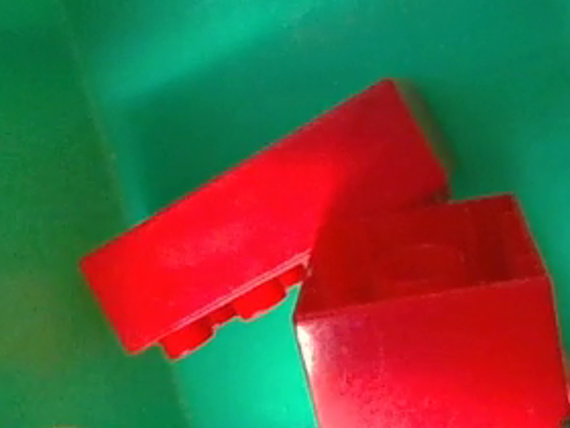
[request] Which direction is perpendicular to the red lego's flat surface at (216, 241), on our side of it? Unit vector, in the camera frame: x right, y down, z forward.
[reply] x=-0.25, y=0.15, z=-0.96
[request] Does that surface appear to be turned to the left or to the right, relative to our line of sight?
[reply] Left
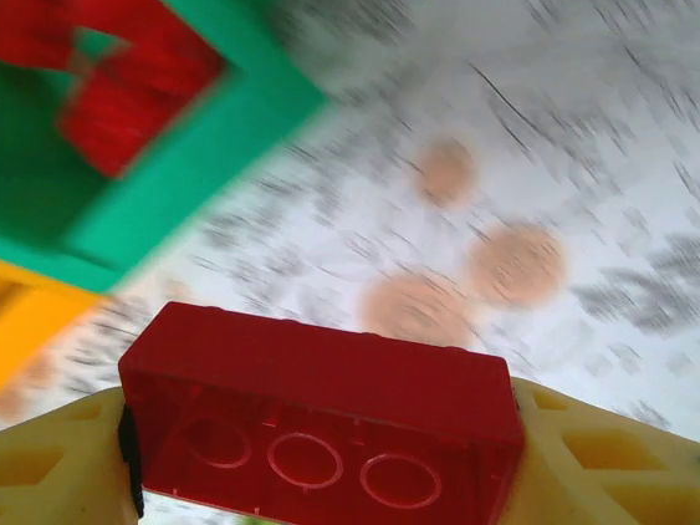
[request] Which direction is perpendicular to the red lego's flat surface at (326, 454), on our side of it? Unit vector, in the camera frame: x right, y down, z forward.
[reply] x=-0.13, y=0.44, z=-0.89
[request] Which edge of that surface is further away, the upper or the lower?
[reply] Lower
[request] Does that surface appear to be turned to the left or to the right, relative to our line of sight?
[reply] Left
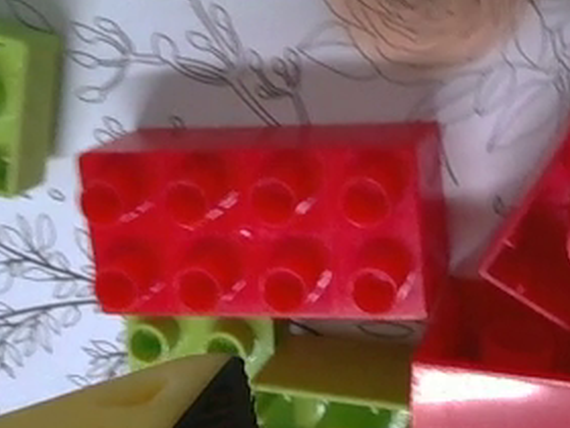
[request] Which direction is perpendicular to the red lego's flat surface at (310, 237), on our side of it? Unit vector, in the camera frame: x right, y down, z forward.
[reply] x=-0.37, y=0.31, z=-0.87
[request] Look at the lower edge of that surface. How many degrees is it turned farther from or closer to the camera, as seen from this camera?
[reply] 21° farther
